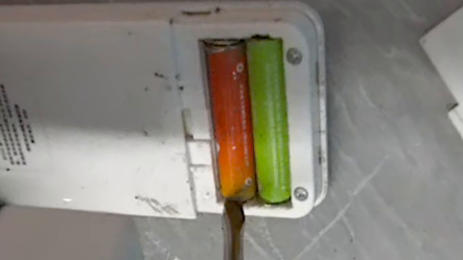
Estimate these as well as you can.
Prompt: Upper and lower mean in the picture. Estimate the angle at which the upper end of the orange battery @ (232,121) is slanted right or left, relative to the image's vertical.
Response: Left by 4 degrees.

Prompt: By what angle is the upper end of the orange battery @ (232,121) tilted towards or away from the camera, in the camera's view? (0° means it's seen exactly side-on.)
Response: Towards by 17 degrees.

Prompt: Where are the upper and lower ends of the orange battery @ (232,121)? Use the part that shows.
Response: (227,40) and (238,200)

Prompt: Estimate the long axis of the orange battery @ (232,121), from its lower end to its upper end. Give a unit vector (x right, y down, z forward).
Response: x=-0.07, y=-0.95, z=-0.29

